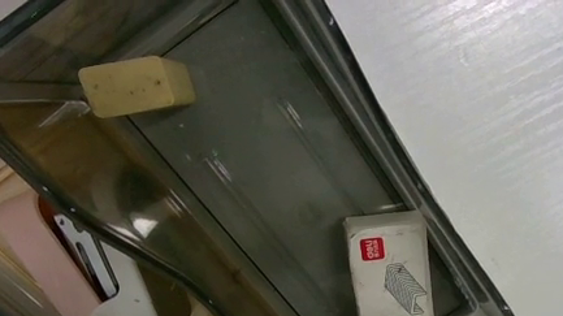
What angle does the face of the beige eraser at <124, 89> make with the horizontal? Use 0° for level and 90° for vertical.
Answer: 10 degrees
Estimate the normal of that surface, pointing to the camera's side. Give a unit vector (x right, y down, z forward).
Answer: [0.05, 0.13, -0.99]
